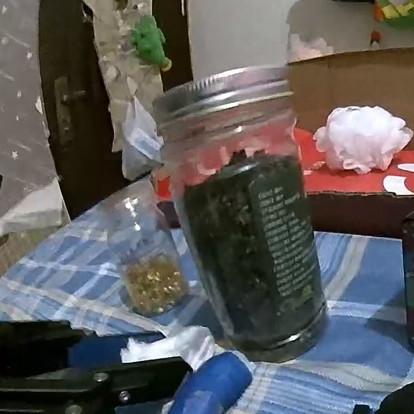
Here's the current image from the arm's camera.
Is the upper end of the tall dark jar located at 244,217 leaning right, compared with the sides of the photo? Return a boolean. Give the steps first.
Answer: Ends: upper 215,74; lower 289,359
Result: false
